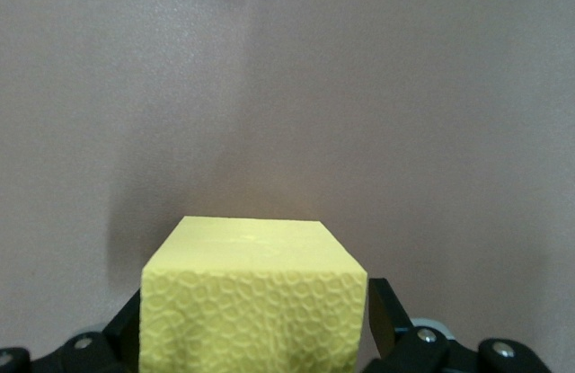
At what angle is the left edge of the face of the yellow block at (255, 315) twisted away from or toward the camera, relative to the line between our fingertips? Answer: 6 degrees toward
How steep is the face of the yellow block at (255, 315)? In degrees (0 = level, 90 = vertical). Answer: 1 degree
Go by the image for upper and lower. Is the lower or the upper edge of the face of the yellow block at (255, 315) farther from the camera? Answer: lower
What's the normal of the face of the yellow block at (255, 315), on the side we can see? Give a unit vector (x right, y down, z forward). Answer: [0.11, 0.12, -0.99]
